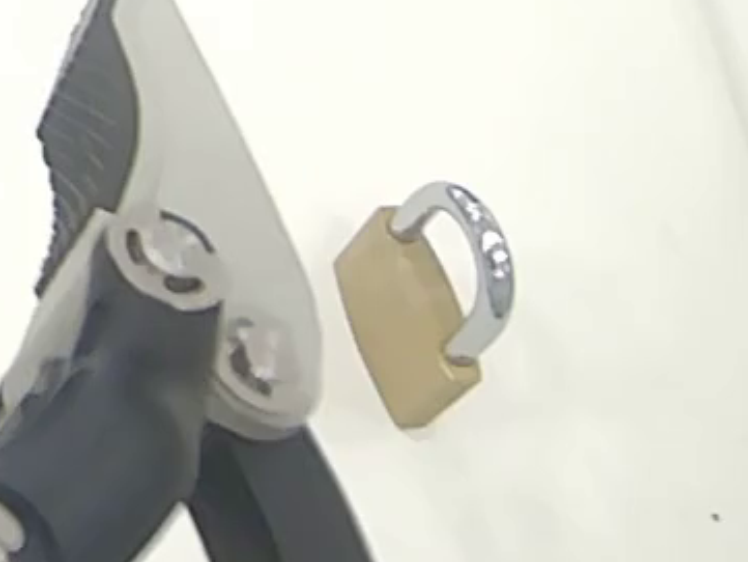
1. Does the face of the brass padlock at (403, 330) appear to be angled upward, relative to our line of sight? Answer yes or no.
No.
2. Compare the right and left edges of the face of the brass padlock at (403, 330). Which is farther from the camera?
Left.
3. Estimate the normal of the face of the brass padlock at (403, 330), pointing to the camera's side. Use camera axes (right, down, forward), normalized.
(-0.80, 0.15, -0.58)
